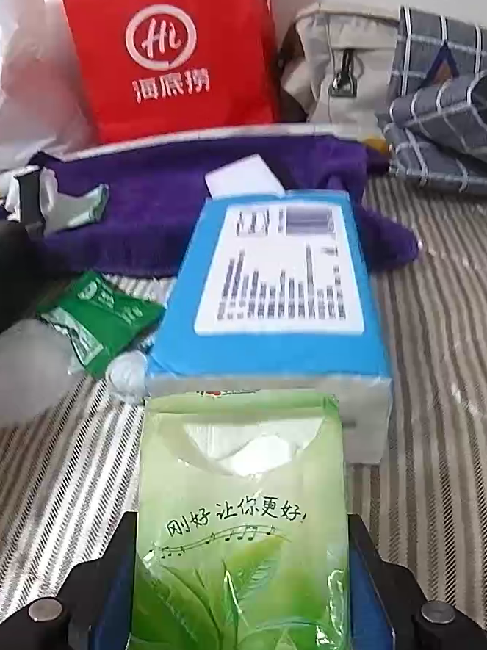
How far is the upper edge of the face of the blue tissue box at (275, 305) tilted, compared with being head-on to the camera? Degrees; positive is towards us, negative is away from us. -53
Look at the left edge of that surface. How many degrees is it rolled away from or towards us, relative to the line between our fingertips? 6 degrees away from us
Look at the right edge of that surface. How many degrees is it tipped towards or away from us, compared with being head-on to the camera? 5 degrees towards us
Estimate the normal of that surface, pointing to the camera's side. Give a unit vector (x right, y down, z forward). (-0.10, -0.77, -0.63)
